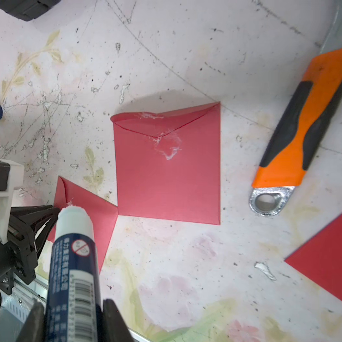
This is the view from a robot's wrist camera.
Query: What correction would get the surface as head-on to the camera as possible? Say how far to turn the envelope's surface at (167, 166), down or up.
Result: Turn it 6 degrees up.
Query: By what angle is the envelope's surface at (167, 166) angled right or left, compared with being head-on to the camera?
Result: 13 degrees left.
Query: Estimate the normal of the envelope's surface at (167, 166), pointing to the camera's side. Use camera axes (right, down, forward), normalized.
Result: [-0.22, 0.11, -0.97]
